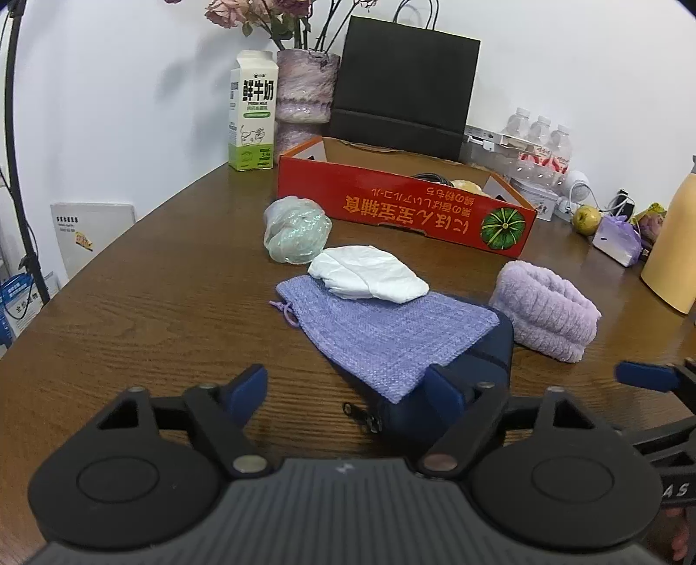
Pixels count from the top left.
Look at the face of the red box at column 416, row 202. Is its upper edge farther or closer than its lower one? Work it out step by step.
Normal (right, down, forward): [-0.15, 0.56, -0.82]
Result: closer
